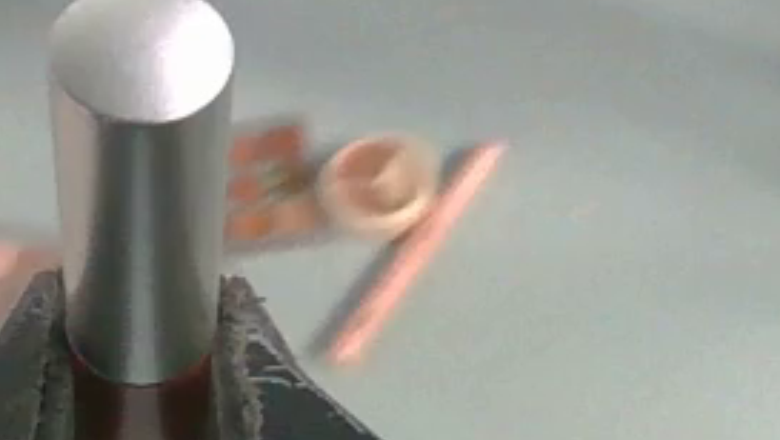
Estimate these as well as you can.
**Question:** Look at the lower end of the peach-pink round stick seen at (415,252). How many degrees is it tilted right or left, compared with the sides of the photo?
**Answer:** 36° left

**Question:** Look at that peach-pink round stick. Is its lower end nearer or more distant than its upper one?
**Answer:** Nearer

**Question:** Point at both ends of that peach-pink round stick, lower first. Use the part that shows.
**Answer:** (334,363) and (497,139)

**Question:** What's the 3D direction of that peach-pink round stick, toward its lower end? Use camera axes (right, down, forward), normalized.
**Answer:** [-0.54, 0.73, -0.41]

